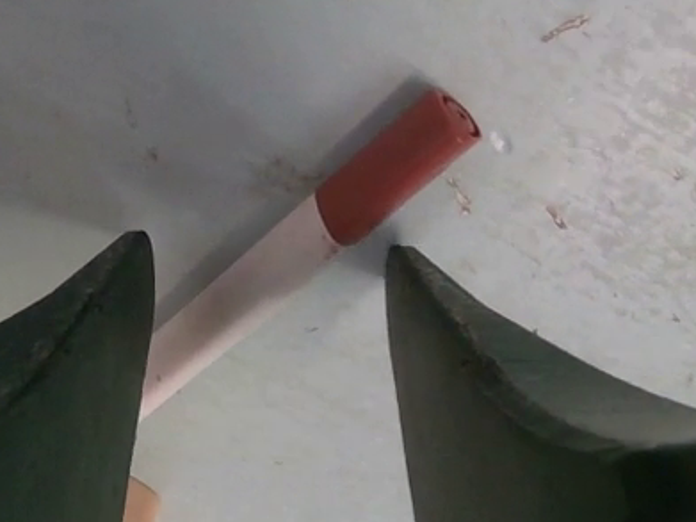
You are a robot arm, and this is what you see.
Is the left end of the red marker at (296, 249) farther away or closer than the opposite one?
farther away

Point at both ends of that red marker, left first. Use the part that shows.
(124, 394) and (463, 107)

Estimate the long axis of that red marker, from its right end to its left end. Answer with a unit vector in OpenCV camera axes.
x=-0.68, y=0.54, z=0.49

